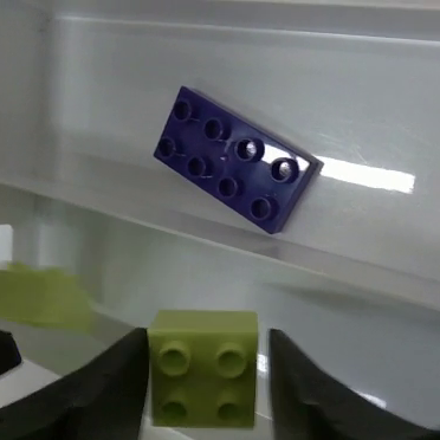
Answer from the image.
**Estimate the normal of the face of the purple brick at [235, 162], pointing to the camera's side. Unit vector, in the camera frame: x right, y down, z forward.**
[-0.45, 0.06, -0.89]

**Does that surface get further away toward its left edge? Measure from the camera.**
yep

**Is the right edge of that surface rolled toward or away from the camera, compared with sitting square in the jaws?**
toward the camera

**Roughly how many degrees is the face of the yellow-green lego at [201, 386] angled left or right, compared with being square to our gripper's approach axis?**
4 degrees left

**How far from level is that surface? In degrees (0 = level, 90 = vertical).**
24 degrees

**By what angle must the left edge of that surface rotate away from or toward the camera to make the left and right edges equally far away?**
turn it 8 degrees toward the camera

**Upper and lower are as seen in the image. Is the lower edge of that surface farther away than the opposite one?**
yep

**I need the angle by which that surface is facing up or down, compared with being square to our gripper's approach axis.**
35 degrees up

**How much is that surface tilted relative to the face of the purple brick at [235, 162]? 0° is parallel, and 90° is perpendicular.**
22 degrees

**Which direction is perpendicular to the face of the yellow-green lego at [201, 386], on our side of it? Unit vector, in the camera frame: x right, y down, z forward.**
[-0.08, 0.14, -0.99]

